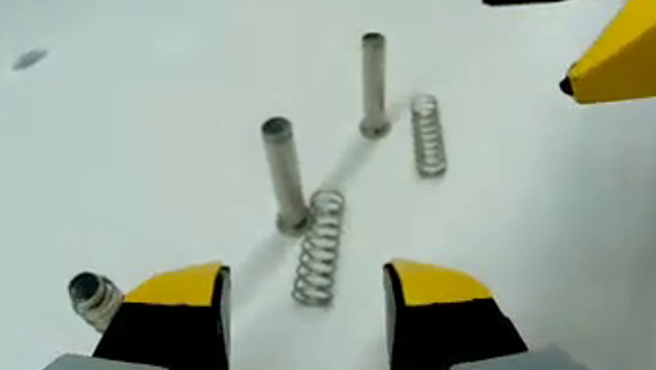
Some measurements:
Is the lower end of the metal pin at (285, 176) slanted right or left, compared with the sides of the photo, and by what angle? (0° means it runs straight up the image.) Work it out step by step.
Ends: lower (297, 234); upper (274, 117)
Result: 11 degrees right
